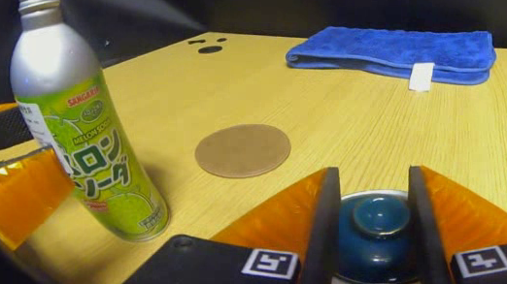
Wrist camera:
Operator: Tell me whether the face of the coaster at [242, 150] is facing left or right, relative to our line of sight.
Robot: left
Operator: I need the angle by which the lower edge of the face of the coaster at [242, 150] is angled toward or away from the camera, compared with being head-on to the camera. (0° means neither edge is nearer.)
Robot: 55° toward the camera
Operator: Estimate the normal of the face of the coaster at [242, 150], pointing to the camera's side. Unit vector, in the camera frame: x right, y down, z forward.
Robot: (-0.15, -0.83, -0.54)
